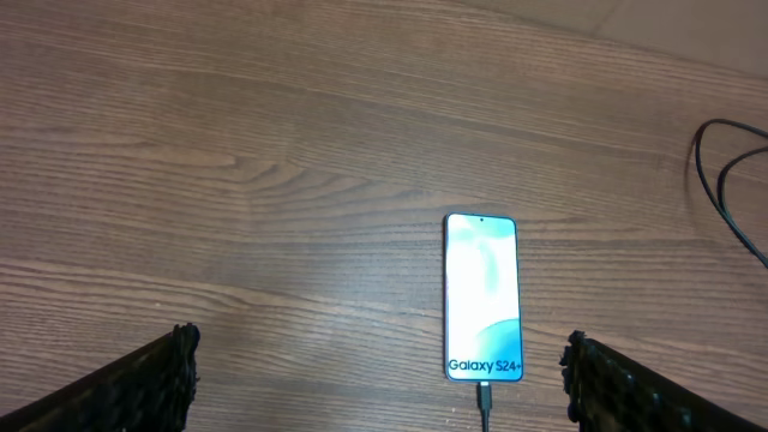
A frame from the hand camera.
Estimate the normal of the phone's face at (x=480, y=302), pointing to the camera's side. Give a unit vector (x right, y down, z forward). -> [0.15, -0.27, -0.95]
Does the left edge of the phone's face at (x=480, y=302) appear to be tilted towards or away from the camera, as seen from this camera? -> Towards the camera.
